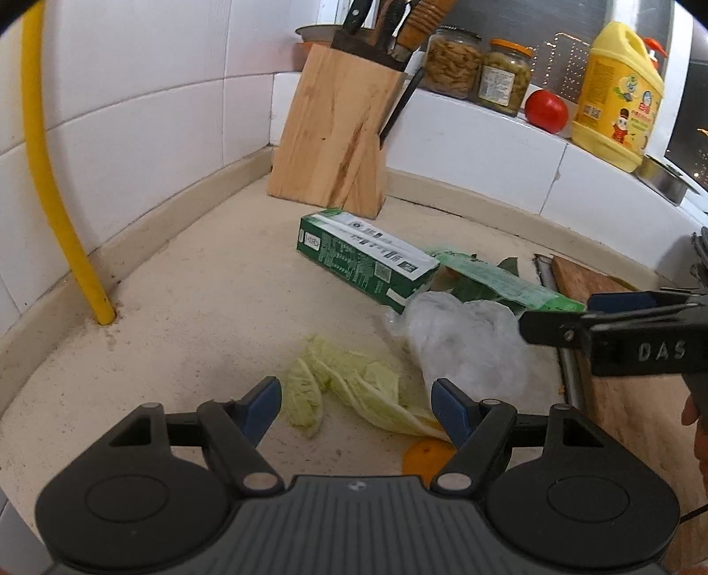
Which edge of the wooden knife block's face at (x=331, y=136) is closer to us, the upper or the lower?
upper

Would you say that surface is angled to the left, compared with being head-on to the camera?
yep

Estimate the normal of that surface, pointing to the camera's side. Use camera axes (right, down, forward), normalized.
x=-0.25, y=0.59, z=-0.77

